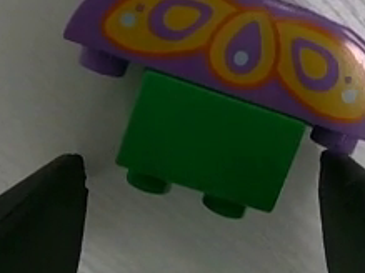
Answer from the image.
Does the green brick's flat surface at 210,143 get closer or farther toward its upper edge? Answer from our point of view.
Closer
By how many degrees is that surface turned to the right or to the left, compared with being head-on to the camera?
Left by 4 degrees
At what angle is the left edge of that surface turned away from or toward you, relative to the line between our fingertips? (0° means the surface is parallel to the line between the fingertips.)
Away by 2 degrees
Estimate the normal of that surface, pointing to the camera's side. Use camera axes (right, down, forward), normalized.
[-0.10, 0.32, -0.94]
